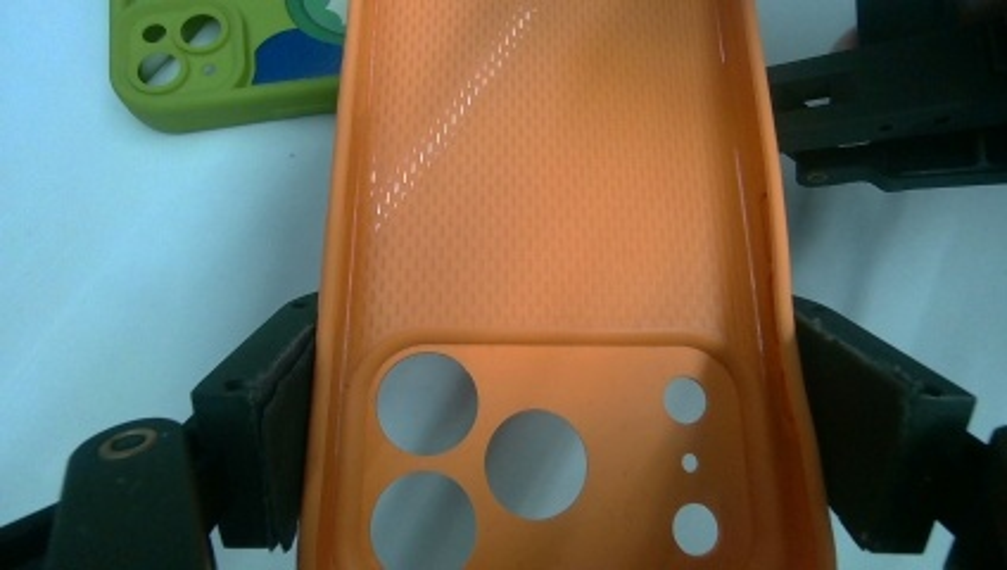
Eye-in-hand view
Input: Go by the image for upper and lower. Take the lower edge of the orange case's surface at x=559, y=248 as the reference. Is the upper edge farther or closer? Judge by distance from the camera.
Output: farther
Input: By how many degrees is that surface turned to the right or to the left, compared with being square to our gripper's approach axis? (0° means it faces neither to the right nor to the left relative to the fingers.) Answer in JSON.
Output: {"direction": "right", "degrees": 3}
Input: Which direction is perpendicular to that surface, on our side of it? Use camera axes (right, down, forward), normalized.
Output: [0.04, -0.22, -0.97]
